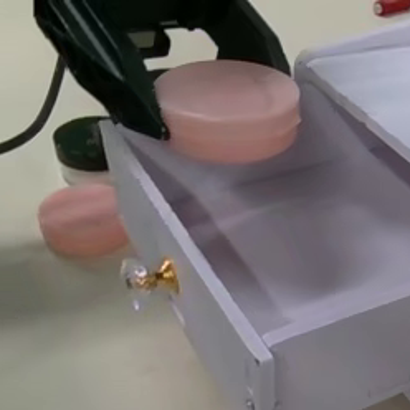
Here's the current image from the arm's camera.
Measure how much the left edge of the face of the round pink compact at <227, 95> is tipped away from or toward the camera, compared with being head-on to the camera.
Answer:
2° away from the camera
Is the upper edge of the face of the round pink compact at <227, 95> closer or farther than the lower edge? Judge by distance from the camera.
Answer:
farther
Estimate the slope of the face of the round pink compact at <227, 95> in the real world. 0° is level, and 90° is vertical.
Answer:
2°
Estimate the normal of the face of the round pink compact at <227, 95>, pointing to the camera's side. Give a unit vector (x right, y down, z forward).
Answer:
(-0.05, -0.84, -0.54)
